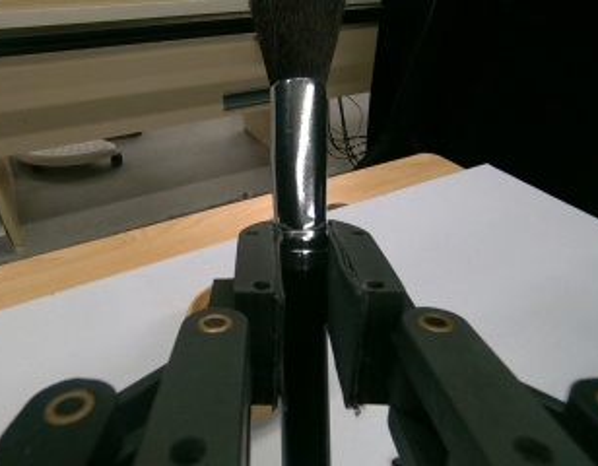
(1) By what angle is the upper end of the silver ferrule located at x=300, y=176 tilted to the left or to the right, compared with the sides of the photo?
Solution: 2 degrees to the left.
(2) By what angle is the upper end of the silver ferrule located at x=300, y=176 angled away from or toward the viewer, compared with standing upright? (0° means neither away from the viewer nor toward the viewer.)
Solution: 35 degrees away from the viewer.
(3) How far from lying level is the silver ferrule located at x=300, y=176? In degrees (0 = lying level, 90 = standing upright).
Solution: 55 degrees.
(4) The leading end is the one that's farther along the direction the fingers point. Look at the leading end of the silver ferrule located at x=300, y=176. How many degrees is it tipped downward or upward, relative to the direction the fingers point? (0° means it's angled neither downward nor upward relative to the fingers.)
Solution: 73 degrees upward.
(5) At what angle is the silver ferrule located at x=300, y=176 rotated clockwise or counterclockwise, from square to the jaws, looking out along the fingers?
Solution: 2 degrees counterclockwise.
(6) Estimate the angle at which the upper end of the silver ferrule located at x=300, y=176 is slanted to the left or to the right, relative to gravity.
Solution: 7 degrees to the left.
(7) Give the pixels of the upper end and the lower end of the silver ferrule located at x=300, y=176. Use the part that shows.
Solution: x=297, y=78 and x=302, y=269
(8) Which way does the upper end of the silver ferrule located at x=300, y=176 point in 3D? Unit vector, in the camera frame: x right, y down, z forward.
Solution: [-0.03, -1.00, 0.00]
